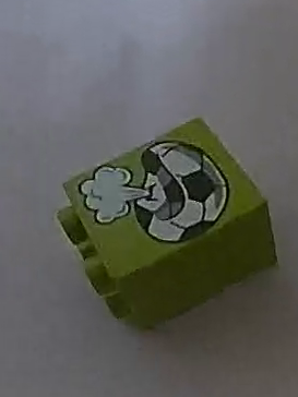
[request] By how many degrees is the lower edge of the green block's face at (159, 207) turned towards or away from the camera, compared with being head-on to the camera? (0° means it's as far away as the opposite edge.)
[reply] 31 degrees towards.
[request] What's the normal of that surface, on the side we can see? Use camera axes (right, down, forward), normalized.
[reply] (-0.21, -0.51, -0.83)
